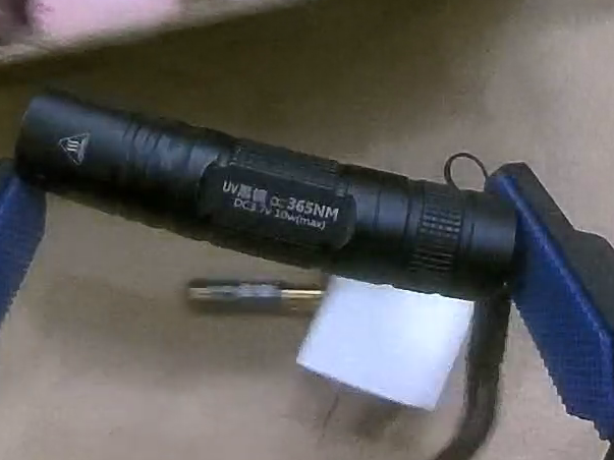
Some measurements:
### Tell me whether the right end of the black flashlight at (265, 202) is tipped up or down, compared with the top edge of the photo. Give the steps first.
Ends: right (515, 254); left (20, 128)
Result: down

